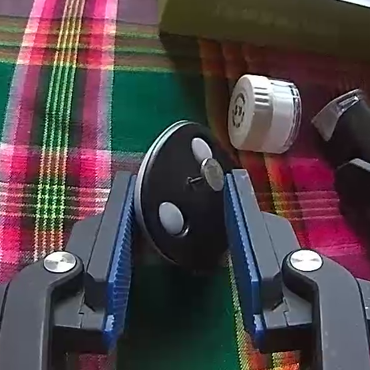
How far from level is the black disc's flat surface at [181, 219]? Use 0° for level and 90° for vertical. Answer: 30°.
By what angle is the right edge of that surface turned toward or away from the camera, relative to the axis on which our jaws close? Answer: Away by 34°.
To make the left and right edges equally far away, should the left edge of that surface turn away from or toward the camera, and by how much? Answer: Turn it away from the camera by 35°.
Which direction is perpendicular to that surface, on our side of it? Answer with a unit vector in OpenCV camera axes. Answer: [0.58, -0.04, -0.82]
